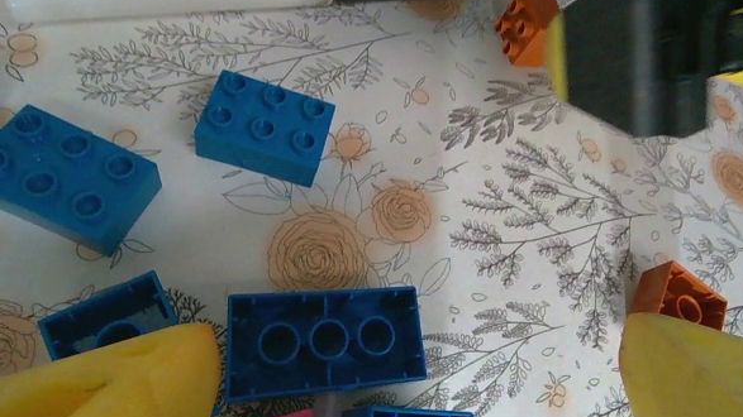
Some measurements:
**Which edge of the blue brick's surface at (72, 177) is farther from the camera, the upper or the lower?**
Upper.

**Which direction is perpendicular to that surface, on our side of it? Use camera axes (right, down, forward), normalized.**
[0.25, -0.35, -0.90]

